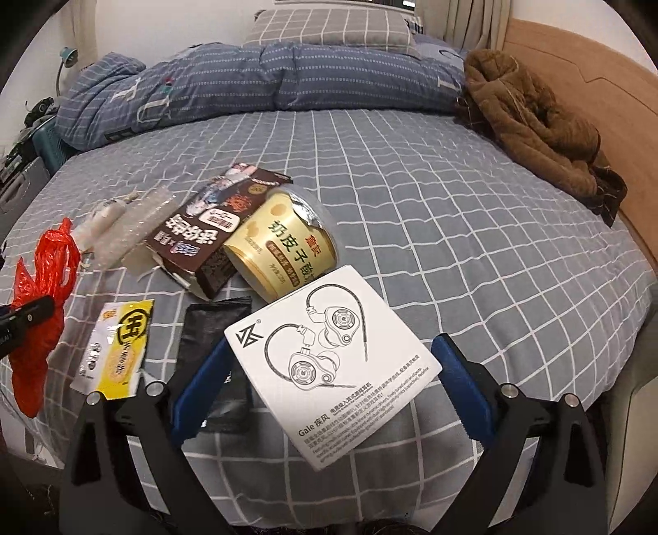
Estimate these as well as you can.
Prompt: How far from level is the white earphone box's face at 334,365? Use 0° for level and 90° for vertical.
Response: 6 deg

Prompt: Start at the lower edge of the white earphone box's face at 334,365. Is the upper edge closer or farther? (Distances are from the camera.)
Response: Farther

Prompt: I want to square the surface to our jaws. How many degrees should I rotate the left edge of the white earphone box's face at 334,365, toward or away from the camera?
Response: Turn it 6 deg away from the camera

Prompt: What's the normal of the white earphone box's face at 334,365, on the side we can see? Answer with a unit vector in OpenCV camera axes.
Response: (0.09, -0.59, -0.80)

